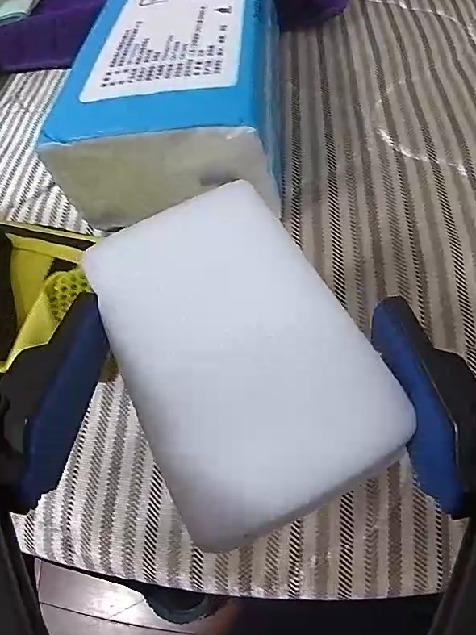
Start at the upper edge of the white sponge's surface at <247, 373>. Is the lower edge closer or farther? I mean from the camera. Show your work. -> Normal (right, down, forward): [-0.13, -0.45, -0.88]
Result: Closer.
